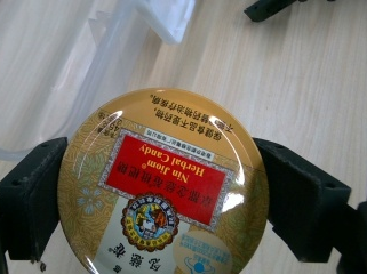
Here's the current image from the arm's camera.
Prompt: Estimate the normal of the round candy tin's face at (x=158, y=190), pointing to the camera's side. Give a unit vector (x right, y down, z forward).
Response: [0.16, -0.13, -0.98]

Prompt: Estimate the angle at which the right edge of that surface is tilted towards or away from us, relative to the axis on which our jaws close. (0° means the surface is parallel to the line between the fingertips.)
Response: towards us by 1 degree

